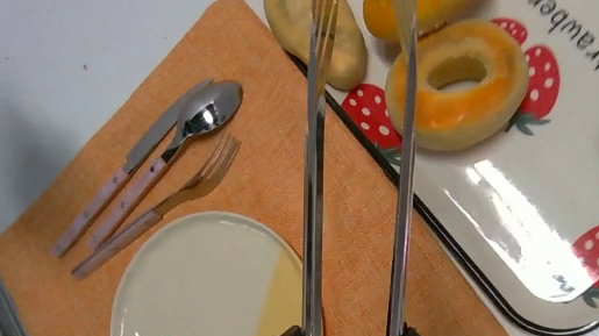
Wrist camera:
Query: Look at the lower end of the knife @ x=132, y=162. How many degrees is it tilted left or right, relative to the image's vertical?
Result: Left by 39 degrees.
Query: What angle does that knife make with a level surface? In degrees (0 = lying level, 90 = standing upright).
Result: 1 degree.
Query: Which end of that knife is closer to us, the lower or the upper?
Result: Upper.
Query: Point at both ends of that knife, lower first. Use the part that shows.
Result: x=56, y=256 and x=205, y=73
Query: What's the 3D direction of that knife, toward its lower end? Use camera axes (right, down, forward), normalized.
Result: (-0.67, 0.73, 0.09)
